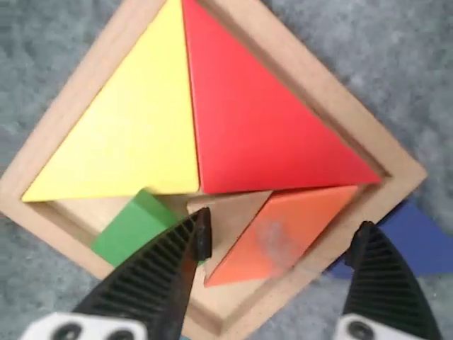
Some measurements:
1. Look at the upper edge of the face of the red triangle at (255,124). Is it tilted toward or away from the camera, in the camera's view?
toward
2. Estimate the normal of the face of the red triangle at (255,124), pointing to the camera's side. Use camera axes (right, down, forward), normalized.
(-0.01, 0.29, -0.96)
